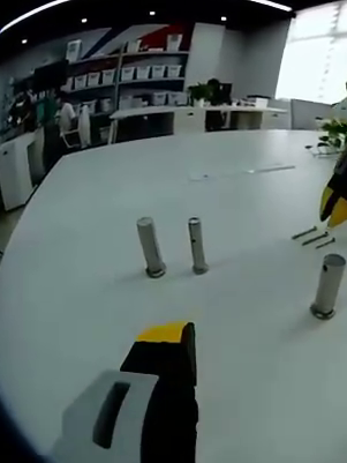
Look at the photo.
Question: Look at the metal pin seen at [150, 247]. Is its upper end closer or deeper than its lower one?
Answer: Closer.

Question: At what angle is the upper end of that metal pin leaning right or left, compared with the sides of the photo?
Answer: Left by 14°.

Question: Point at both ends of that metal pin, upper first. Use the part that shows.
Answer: [143, 217] and [158, 277]

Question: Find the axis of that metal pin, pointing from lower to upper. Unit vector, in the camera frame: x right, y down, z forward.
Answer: (-0.14, -0.85, -0.51)

